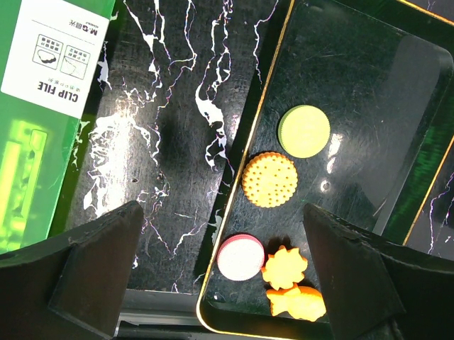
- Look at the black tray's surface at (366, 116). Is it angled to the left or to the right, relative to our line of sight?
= To the right.
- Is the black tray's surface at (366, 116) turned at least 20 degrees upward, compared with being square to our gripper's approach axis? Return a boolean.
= True
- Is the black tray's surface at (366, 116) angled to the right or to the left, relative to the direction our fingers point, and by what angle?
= 10 degrees to the right.
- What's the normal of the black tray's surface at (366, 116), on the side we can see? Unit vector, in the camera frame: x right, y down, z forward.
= x=0.15, y=0.23, z=-0.96
